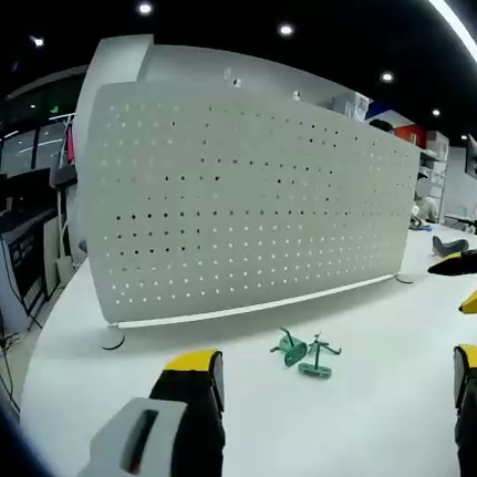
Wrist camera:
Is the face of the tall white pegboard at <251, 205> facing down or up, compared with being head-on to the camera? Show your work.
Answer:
Normal (right, down, forward): x=0.27, y=0.26, z=-0.93
Result: Down.
